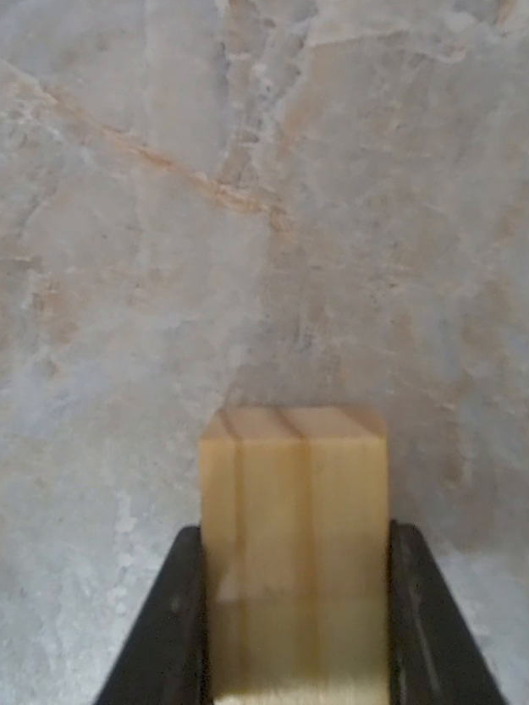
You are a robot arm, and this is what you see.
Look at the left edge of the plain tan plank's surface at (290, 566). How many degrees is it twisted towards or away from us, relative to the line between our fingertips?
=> away from us by 1 degree
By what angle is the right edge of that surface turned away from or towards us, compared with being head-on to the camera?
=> towards us by 2 degrees
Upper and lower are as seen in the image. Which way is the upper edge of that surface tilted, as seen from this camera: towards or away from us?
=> towards us
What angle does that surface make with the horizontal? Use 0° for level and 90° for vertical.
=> 8 degrees
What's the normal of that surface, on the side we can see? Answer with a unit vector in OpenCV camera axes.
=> x=-0.08, y=0.12, z=-0.99
